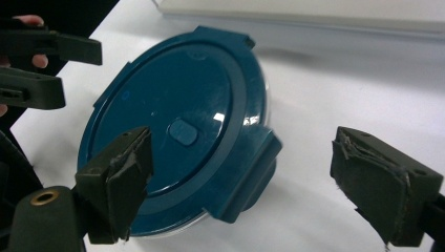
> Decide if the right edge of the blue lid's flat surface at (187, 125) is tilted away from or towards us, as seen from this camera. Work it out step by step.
Normal (right, down, forward): [-0.42, -0.42, -0.80]
Result: Towards
